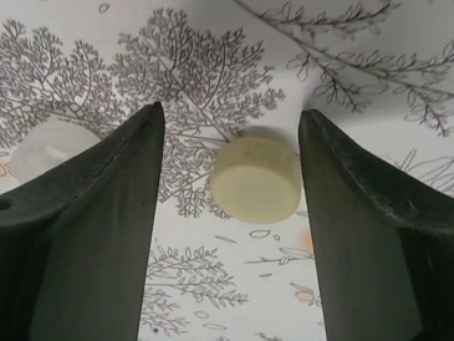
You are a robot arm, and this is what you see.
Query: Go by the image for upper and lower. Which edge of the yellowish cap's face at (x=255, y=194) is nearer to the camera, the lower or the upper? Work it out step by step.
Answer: Normal (right, down, forward): [-0.25, 0.70, -0.66]
Result: Upper.
